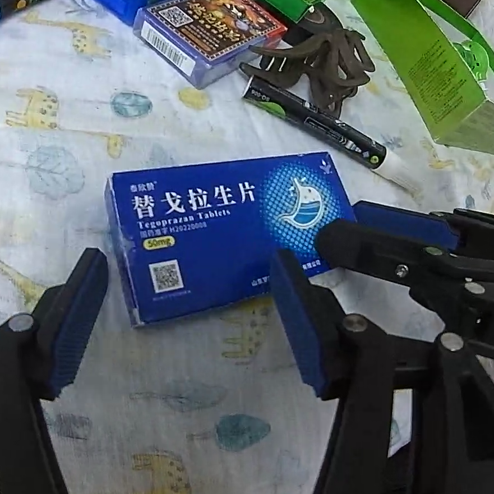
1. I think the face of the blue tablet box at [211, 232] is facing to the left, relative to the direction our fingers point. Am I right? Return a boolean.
false
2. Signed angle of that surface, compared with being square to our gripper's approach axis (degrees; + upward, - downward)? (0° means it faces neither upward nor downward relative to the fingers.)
41
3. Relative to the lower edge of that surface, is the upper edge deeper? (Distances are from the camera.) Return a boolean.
true
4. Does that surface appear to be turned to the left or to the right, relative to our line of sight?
to the right
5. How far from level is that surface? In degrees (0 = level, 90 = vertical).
5 deg
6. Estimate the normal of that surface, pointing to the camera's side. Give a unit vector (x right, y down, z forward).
x=0.45, y=-0.22, z=-0.87
